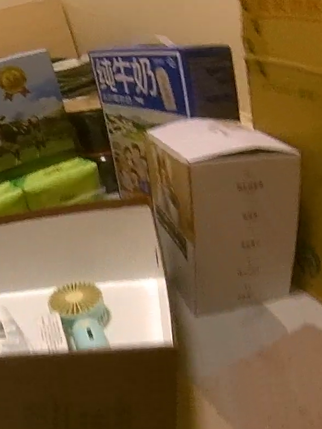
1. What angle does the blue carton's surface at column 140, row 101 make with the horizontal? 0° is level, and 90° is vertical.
89 deg.
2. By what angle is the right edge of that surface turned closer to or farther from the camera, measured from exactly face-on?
Closer to the camera by 54 deg.
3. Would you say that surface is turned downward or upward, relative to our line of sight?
Downward.
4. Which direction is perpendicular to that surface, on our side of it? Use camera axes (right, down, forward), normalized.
x=-0.79, y=0.31, z=-0.53
